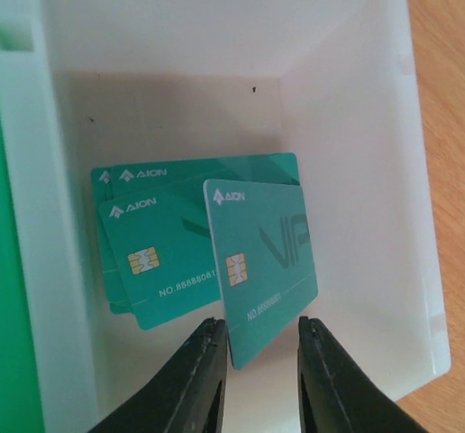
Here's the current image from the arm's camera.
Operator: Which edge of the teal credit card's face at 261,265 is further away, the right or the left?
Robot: The right edge
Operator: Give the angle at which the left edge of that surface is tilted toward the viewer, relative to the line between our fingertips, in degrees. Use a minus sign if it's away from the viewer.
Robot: 64
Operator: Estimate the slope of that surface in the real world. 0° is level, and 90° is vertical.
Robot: 42 degrees
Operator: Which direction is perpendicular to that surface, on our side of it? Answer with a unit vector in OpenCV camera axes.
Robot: x=0.86, y=-0.18, z=-0.47
